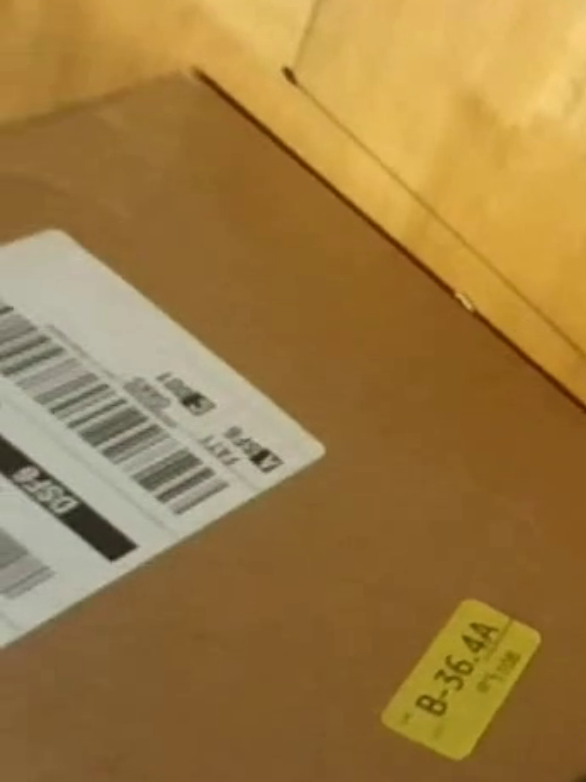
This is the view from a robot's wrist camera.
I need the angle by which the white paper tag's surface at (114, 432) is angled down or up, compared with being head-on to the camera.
36 degrees up.
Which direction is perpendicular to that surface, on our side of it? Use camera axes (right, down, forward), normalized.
x=0.17, y=-0.60, z=-0.78
